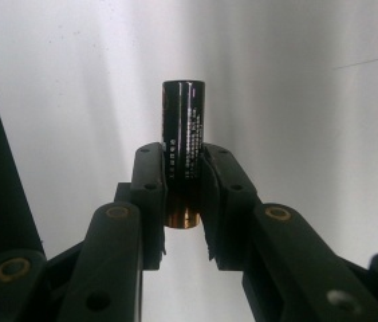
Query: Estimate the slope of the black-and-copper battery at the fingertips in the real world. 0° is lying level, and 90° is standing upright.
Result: 6°
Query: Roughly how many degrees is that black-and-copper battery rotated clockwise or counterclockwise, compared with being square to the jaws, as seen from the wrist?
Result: Counterclockwise by 1°
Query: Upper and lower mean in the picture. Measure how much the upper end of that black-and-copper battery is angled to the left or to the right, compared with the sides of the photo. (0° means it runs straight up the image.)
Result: 0°
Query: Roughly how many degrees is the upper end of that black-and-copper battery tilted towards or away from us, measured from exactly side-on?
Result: Towards us by 7°
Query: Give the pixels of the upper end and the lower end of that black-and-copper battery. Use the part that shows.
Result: [184, 80] and [183, 227]
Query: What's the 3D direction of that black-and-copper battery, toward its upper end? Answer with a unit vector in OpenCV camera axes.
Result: x=0.01, y=-0.99, z=-0.13
